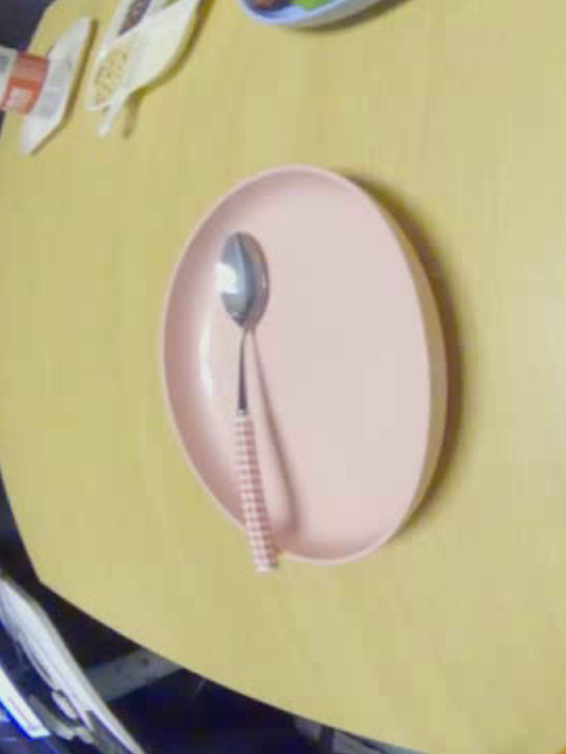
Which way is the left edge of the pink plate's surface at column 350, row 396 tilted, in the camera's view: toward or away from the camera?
away from the camera
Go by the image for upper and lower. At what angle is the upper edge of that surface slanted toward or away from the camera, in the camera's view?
toward the camera by 7°
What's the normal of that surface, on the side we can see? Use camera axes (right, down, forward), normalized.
(-0.71, 0.06, -0.70)
